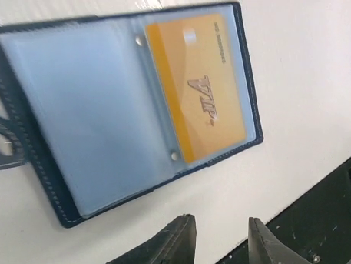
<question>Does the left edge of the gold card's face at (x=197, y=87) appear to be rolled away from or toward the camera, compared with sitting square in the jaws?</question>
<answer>toward</answer>
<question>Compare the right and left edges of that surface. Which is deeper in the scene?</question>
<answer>right</answer>
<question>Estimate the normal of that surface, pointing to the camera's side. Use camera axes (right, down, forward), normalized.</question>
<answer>[0.44, 0.05, -0.90]</answer>
